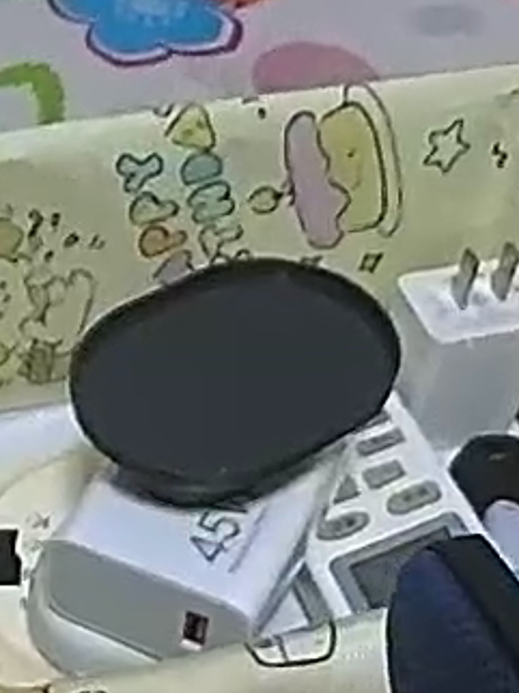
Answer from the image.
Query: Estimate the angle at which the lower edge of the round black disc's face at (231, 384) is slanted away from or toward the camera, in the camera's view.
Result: toward by 44 deg
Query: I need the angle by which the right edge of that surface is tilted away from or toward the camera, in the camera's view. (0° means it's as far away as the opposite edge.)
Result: away by 8 deg
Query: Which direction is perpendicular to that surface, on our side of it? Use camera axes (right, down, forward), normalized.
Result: [0.11, -0.72, -0.69]
